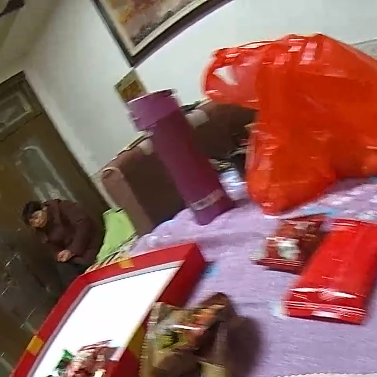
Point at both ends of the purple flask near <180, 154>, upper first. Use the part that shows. <144, 92> and <217, 217>
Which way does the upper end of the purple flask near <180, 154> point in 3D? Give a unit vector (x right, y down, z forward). x=-0.51, y=-0.84, z=-0.18
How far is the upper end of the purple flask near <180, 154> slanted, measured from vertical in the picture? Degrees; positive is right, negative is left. -30
